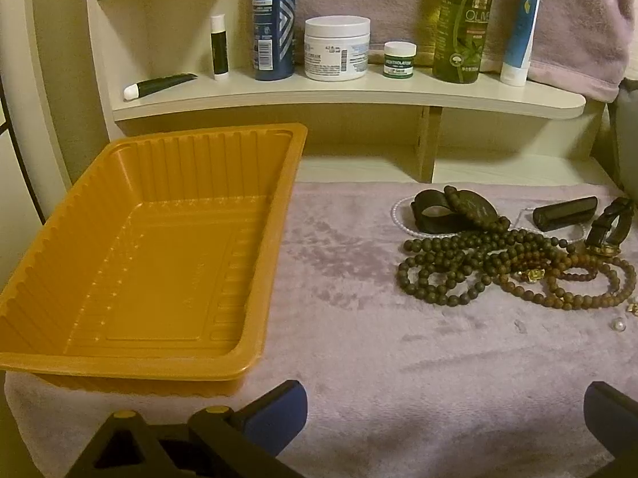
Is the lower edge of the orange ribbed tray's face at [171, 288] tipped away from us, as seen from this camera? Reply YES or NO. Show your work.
Normal (right, down, forward): [-0.06, -0.77, -0.64]
Result: NO
